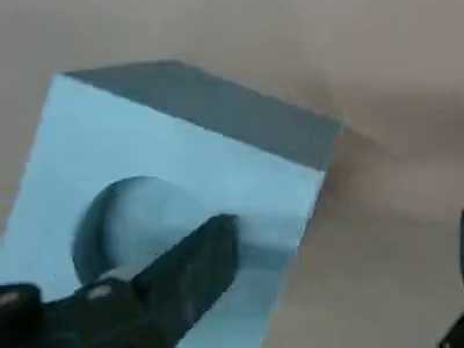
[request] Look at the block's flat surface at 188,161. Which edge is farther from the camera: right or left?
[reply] left
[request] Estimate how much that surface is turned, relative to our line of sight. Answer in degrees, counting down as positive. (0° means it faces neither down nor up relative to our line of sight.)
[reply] 16
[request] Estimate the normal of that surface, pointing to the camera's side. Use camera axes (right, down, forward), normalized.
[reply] [-0.29, 0.28, -0.91]
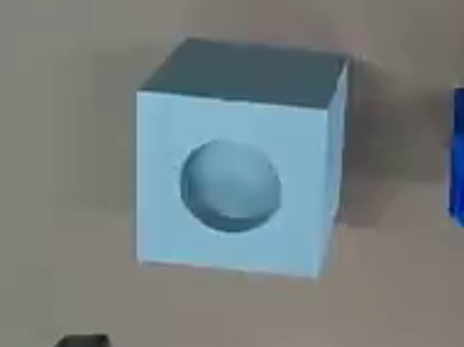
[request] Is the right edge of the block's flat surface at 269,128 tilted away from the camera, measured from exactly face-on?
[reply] nope
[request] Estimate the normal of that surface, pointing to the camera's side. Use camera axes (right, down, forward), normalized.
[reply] [-0.23, 0.42, -0.88]
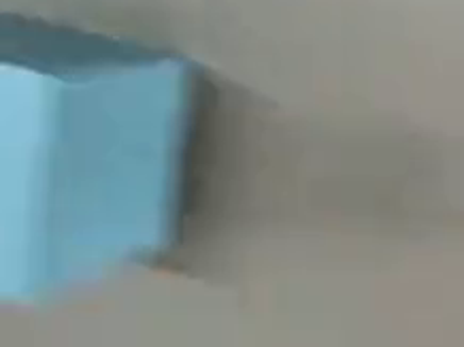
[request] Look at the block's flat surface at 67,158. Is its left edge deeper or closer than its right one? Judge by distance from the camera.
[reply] closer
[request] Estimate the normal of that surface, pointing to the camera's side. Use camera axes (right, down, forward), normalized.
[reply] [0.81, 0.25, -0.53]
